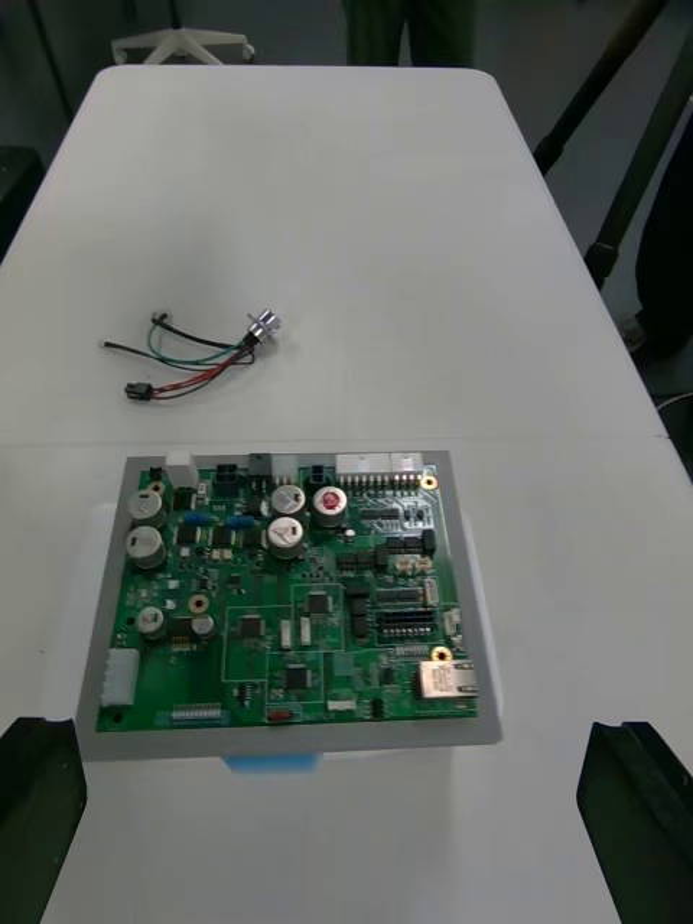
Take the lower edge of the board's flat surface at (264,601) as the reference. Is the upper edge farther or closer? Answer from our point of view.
Farther

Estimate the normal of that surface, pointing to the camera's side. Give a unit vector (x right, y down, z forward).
x=0.03, y=-0.56, z=-0.83

